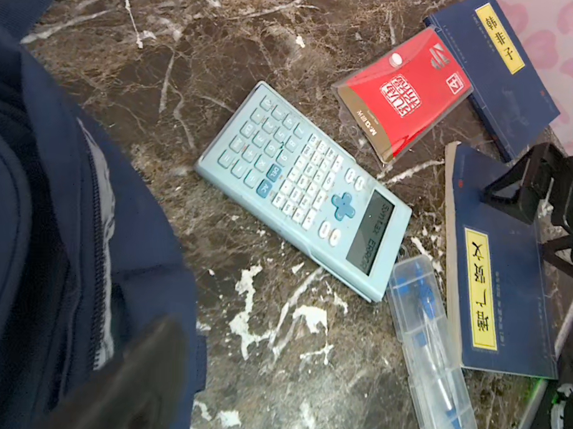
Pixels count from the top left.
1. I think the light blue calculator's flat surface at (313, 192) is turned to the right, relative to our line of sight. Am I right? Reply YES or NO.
YES
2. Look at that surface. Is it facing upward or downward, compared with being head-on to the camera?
upward
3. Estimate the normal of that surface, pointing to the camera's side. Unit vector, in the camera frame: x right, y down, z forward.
(0.44, -0.19, -0.88)
